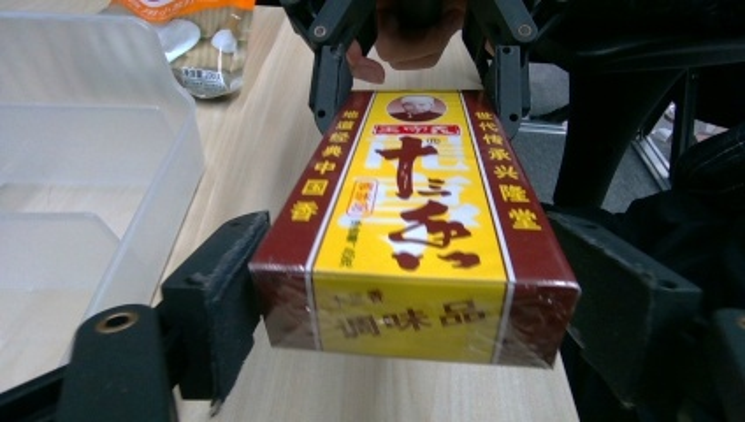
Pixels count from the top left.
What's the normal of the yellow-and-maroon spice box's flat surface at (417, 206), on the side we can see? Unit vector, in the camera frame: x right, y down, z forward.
[-0.04, -0.80, -0.60]

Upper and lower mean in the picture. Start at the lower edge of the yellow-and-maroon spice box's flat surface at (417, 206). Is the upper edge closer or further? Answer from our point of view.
Further.

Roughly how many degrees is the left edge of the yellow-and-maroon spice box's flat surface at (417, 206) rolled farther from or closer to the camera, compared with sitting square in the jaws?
Farther by 3 degrees.

